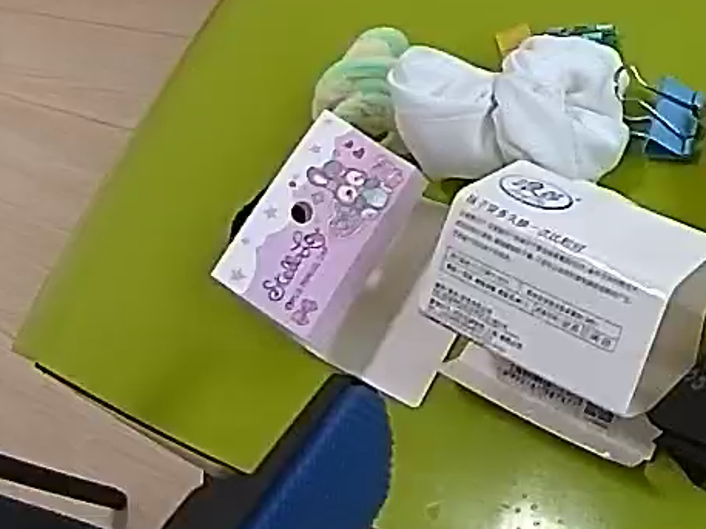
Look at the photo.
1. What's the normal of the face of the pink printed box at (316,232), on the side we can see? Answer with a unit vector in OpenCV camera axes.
x=-0.05, y=-0.28, z=-0.96
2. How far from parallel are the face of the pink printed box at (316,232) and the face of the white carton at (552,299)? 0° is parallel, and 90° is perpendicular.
38 deg
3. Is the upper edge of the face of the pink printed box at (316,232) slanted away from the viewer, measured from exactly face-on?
yes
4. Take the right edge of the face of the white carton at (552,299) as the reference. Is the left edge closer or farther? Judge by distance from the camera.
farther
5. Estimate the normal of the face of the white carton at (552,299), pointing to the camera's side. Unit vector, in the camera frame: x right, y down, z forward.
x=-0.64, y=-0.08, z=-0.77
